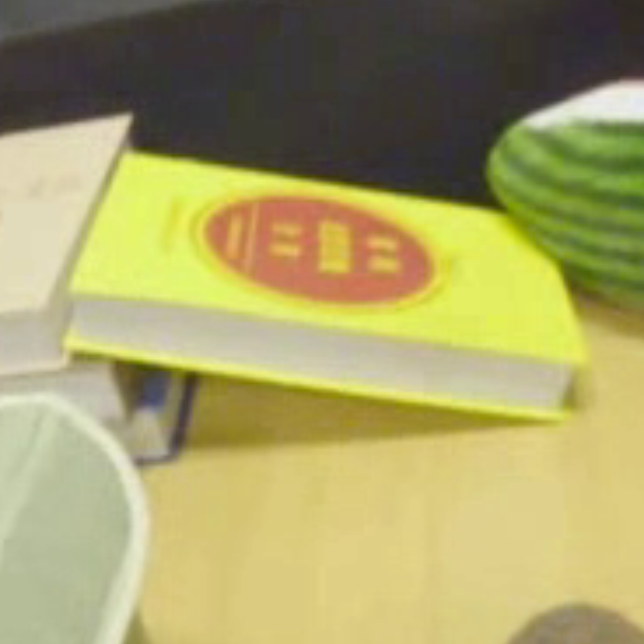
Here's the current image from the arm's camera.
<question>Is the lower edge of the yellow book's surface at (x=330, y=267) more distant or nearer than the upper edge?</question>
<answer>nearer</answer>
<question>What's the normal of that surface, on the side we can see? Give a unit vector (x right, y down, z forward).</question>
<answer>x=0.18, y=-0.81, z=-0.56</answer>
